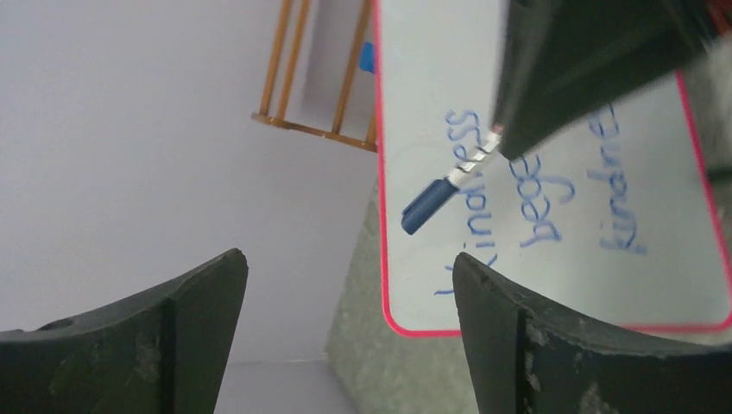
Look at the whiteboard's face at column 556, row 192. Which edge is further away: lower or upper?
The upper edge.

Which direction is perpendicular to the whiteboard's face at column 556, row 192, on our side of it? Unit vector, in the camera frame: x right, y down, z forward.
[-0.09, -0.23, -0.97]

